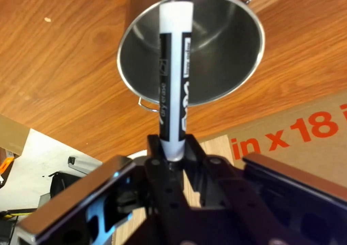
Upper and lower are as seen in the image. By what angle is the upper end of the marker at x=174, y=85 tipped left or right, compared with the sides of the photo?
1° right
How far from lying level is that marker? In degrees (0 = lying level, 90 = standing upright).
35°
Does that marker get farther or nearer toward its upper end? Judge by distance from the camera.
Nearer
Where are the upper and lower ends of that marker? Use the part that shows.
x=176, y=1 and x=173, y=161
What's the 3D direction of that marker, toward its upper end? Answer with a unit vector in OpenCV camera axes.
x=0.01, y=-0.94, z=-0.35
